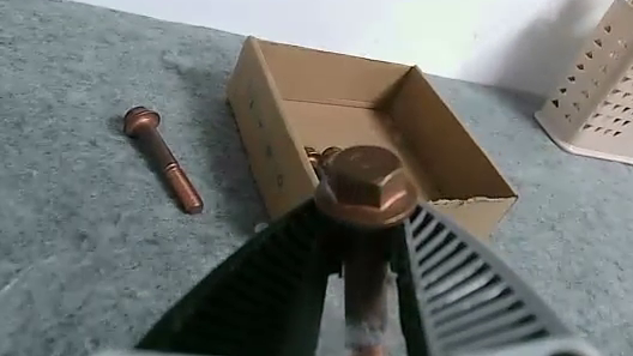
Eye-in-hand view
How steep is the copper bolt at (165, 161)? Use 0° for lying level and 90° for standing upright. 3 degrees
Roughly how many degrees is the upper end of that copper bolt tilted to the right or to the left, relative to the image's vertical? 33 degrees to the left
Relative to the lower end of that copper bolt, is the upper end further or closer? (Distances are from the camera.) Further
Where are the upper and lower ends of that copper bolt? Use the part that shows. (131, 108) and (198, 213)
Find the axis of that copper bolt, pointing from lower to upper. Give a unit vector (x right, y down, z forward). x=-0.56, y=-0.71, z=0.43
